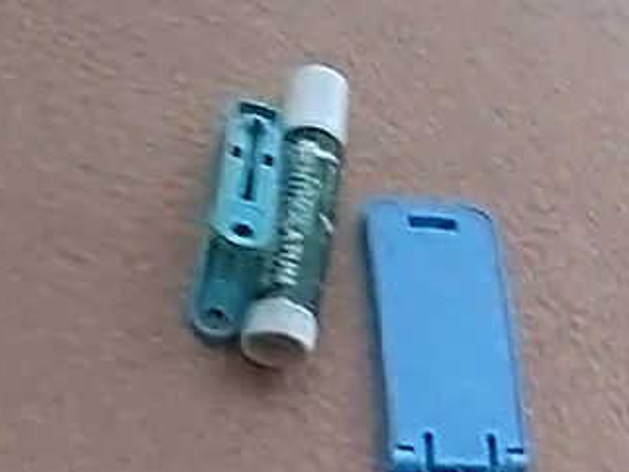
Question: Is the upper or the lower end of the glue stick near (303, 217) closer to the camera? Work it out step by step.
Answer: Ends: lower (275, 367); upper (322, 66)
Axis, upper to lower (right, down, forward): (-0.14, 0.82, -0.56)
Result: Lower

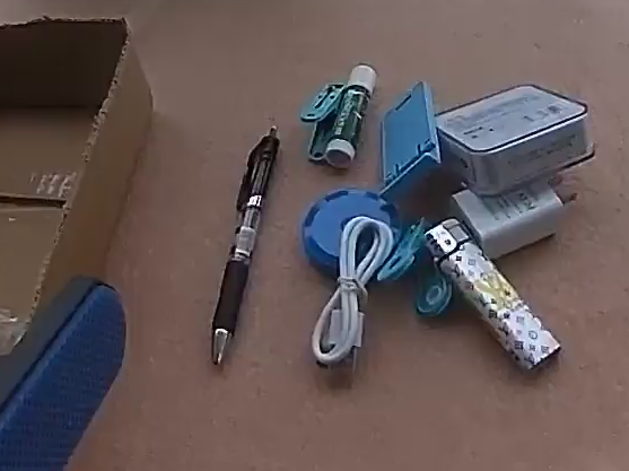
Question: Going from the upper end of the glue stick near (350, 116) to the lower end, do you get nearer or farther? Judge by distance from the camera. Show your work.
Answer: Ends: lower (335, 167); upper (366, 65)
Axis, upper to lower (right, down, forward): (-0.24, 0.81, -0.54)
Result: Nearer

